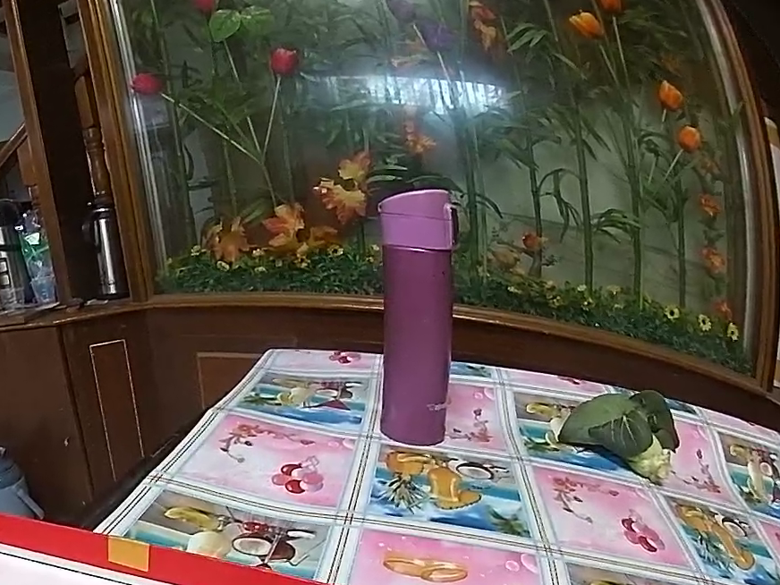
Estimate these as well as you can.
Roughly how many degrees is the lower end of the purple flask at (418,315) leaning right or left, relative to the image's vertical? 0 degrees
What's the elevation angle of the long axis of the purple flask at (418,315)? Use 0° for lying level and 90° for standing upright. 85 degrees
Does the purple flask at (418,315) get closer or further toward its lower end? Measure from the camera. further
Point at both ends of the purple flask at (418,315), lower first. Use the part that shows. (413,445) and (411,187)
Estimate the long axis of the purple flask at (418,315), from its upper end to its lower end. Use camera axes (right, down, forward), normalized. [-0.02, 0.99, 0.14]
